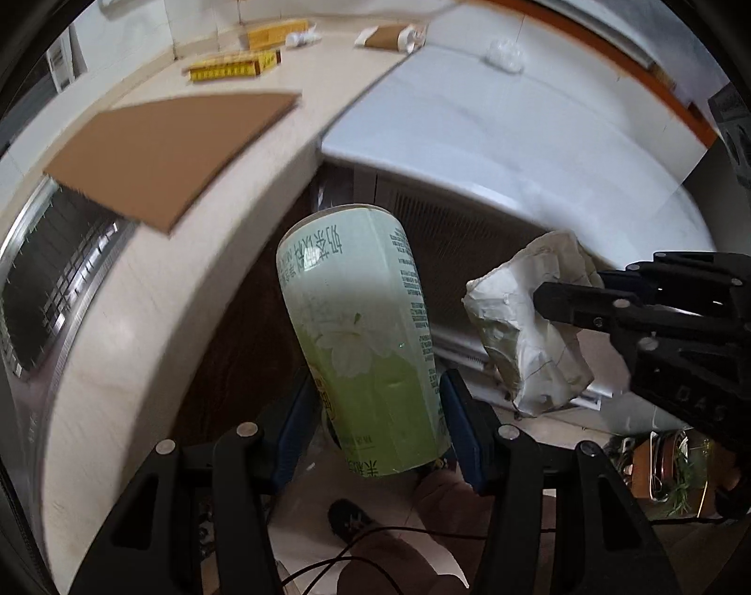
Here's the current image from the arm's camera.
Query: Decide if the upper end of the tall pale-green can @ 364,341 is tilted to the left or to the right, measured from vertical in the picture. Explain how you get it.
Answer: Ends: upper 332,207; lower 398,473
Result: left
